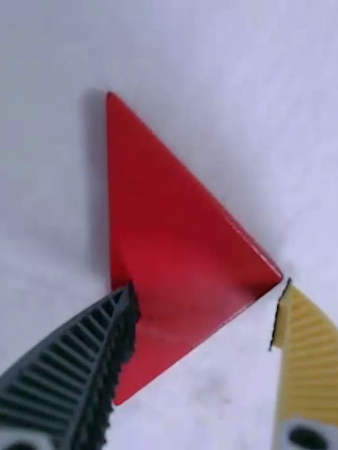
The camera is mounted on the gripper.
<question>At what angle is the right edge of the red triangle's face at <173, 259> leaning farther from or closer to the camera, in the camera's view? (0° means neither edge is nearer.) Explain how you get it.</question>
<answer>Normal (right, down, forward): [-0.05, 0.33, -0.94]
Result: 2° closer to the camera</answer>
